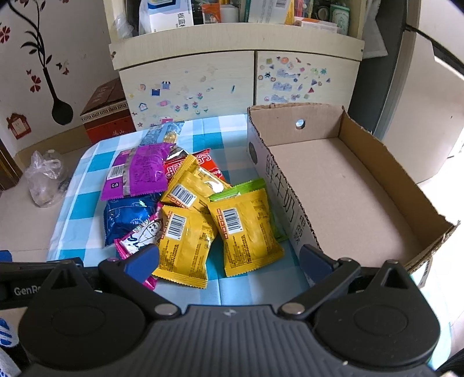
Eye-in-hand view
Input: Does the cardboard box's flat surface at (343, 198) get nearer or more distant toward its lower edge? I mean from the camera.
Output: nearer
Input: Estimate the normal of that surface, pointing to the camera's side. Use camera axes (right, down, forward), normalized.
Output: [-0.04, -0.64, -0.77]
